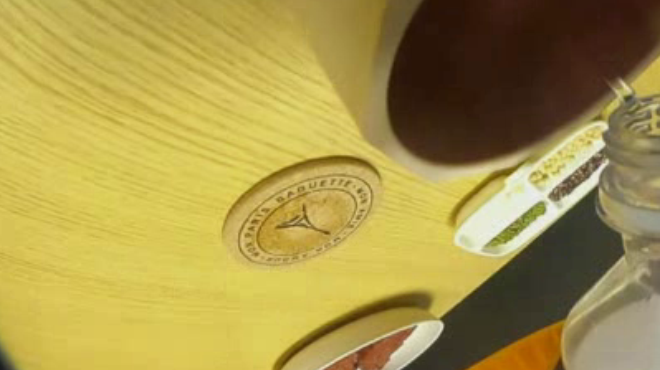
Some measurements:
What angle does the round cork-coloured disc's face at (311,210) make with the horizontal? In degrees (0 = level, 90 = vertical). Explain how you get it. Normal (right, down, forward): x=0.45, y=0.71, z=-0.54
Up: x=0.46, y=0.71, z=-0.53
Result: 1 deg.
